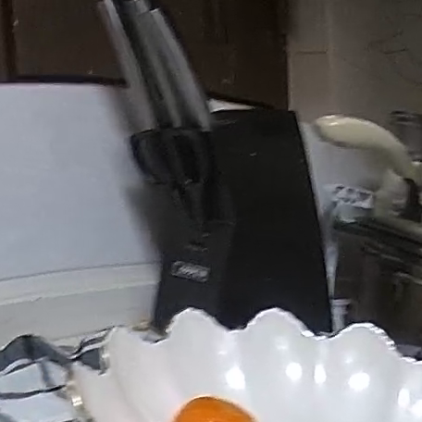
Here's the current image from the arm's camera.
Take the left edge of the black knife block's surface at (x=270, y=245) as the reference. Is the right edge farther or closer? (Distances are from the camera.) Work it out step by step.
Normal (right, down, forward): x=0.64, y=0.07, z=-0.77
Result: farther
